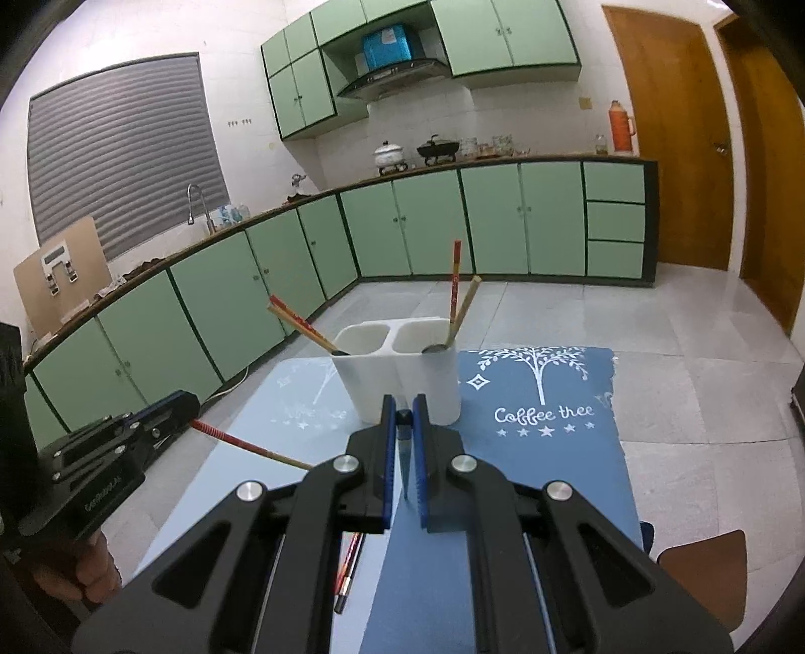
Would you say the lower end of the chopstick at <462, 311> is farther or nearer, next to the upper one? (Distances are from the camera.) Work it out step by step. Ends: lower <446, 346>; upper <478, 276>
Axis, upper to lower (right, down, forward): (-0.19, 0.67, 0.72)
Result: farther
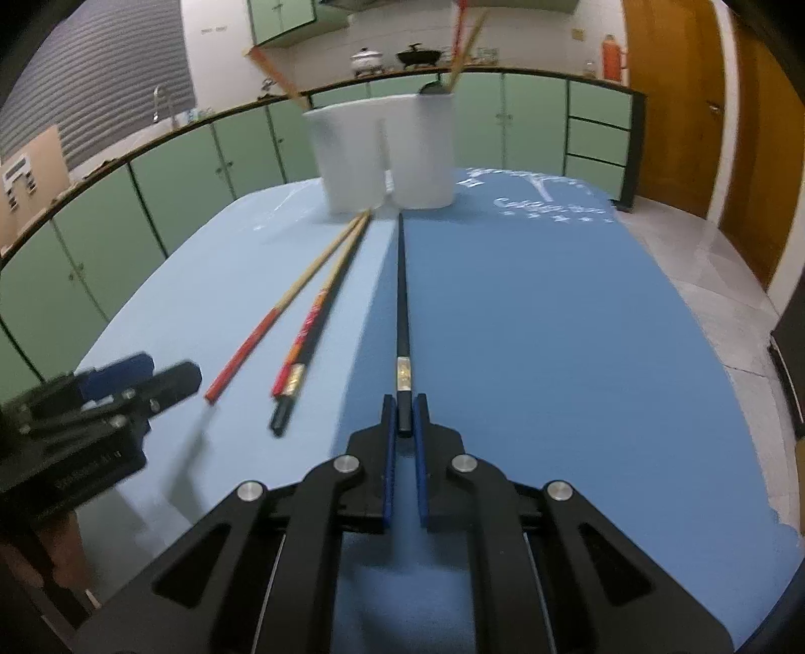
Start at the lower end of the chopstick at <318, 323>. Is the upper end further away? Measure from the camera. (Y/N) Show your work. Ends: upper <370, 213>; lower <275, 435>
Axis, lower to upper (right, down, forward): (0.10, -0.68, 0.73)
Result: Y
